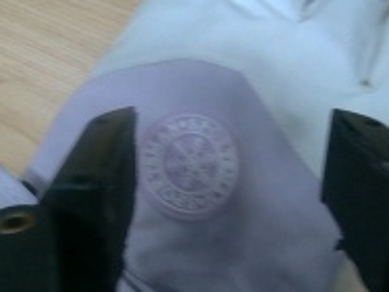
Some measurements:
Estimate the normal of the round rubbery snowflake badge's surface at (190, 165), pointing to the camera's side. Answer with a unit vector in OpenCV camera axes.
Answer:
[-0.01, -0.17, -0.98]
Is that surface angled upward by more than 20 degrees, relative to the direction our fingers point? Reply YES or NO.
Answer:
YES
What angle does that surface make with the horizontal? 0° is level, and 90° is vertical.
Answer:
14 degrees
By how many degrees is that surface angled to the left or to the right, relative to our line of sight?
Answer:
left by 1 degree
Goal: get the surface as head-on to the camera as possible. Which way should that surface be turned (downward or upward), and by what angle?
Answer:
turn it down by 8 degrees
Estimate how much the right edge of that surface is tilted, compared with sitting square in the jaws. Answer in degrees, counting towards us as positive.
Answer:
2
